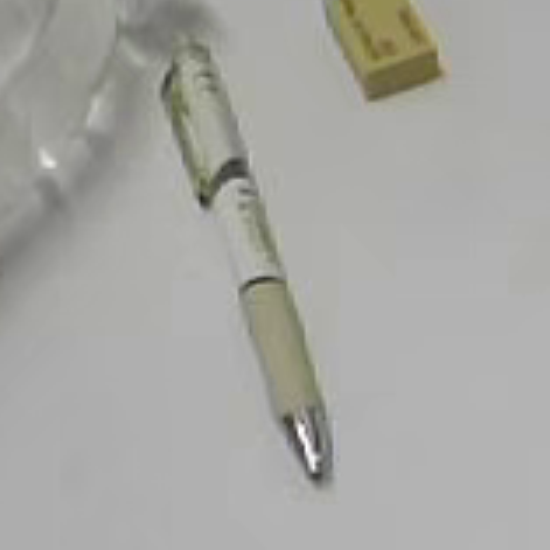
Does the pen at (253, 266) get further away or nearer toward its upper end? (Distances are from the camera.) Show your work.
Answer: Ends: upper (178, 46); lower (325, 481)
Axis, lower to upper (right, down, forward): x=-0.25, y=-0.74, z=0.63
Result: Further away
